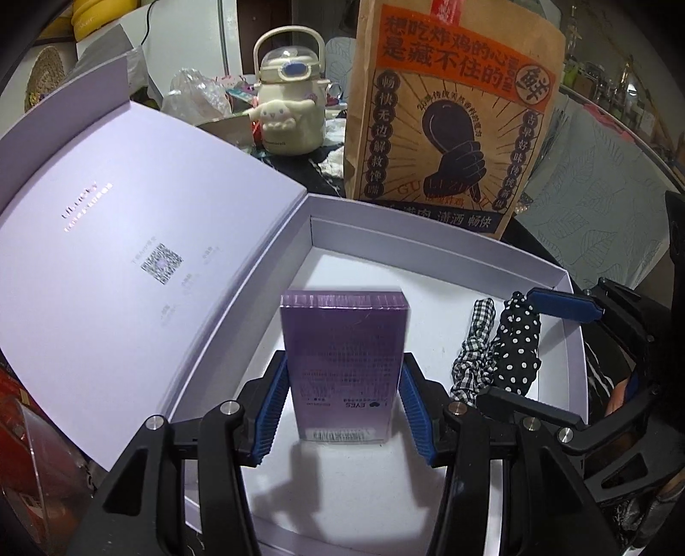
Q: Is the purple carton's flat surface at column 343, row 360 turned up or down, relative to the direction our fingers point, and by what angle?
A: 2 deg down.
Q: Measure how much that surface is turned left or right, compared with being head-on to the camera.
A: 1 deg right.
